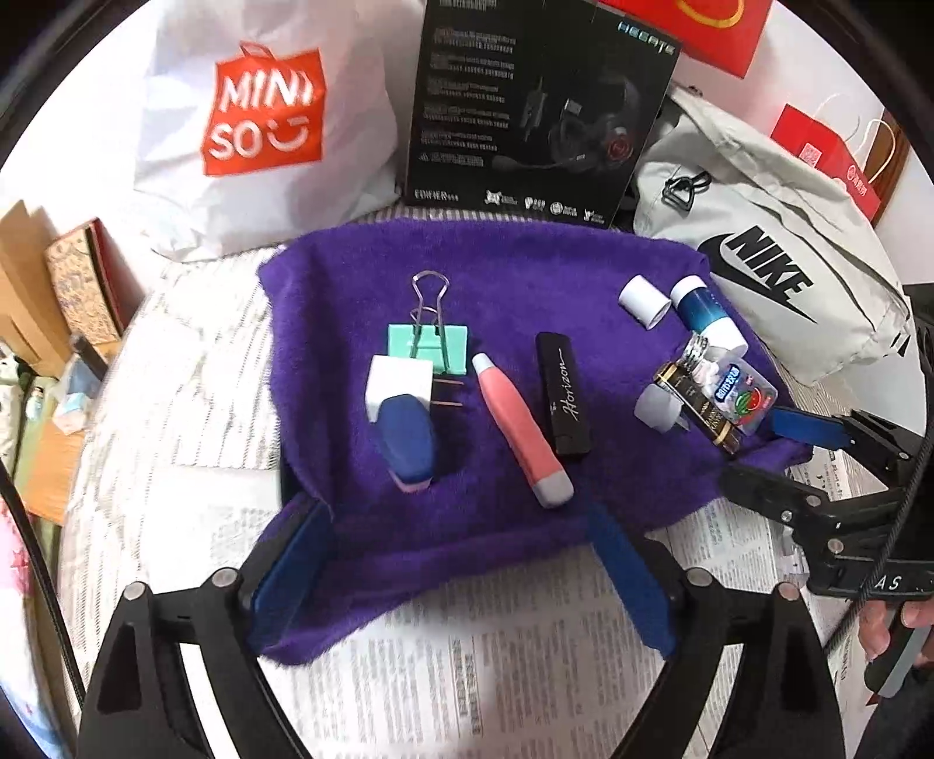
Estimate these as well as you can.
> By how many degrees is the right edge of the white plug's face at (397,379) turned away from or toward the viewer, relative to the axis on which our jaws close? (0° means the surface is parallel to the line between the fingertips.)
Away by 7 degrees.
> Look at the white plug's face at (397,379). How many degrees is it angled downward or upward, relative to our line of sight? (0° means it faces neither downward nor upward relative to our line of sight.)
Up by 37 degrees.
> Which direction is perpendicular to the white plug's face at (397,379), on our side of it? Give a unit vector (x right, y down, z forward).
x=0.15, y=-0.60, z=-0.79
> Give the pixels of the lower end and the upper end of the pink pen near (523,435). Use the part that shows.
(560,505) and (483,365)
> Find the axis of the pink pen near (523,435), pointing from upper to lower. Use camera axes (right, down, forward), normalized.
x=0.41, y=0.77, z=-0.48
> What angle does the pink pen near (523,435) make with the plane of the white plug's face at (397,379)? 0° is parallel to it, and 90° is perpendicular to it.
1 degree.
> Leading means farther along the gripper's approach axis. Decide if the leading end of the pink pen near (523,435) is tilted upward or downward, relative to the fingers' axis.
Up.
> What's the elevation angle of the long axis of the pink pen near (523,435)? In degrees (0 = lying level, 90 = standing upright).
1 degree.
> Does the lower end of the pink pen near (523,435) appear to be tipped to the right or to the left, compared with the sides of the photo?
Right.
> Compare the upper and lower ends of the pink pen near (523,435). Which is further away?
Upper.
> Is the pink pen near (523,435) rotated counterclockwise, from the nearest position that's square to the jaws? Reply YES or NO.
YES
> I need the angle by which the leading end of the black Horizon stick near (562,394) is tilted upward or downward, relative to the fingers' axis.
Up by 44 degrees.
